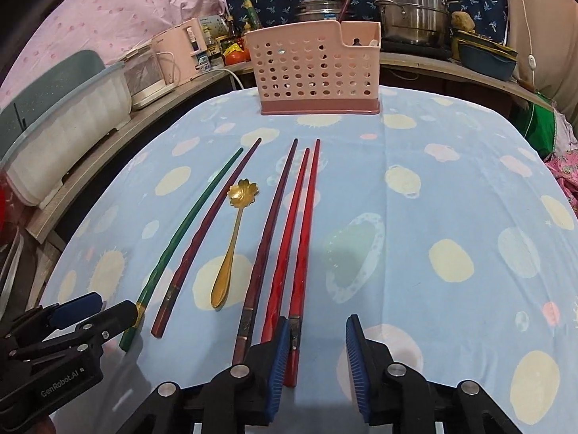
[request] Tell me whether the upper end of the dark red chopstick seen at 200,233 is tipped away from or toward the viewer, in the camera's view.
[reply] Away from the viewer
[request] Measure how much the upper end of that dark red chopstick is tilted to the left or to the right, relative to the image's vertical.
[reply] To the right by 28 deg
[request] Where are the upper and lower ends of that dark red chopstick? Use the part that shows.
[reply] 260,138 and 155,336
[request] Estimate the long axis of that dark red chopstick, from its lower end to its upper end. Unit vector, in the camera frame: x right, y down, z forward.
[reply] x=0.24, y=-0.72, z=0.65
